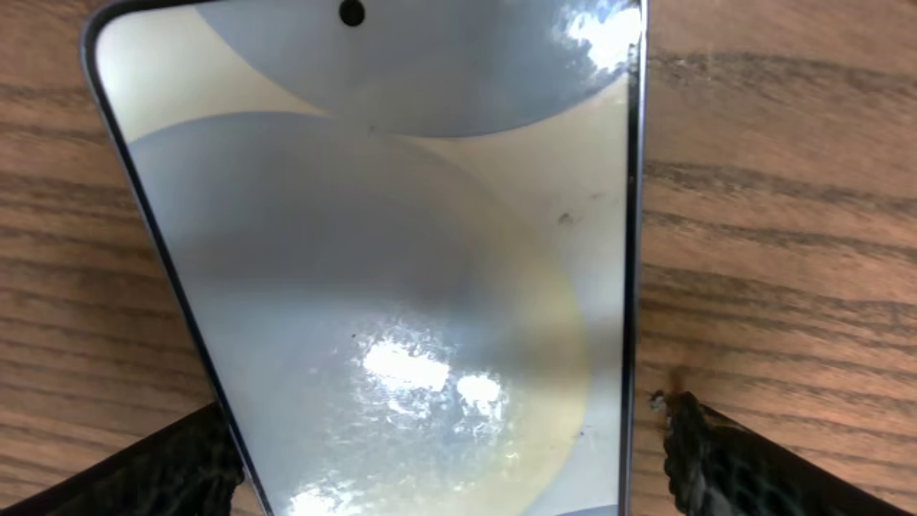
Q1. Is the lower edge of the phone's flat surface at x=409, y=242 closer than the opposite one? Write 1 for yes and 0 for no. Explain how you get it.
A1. Normal (right, down, forward): [0.03, 0.36, -0.93]
Result: 0

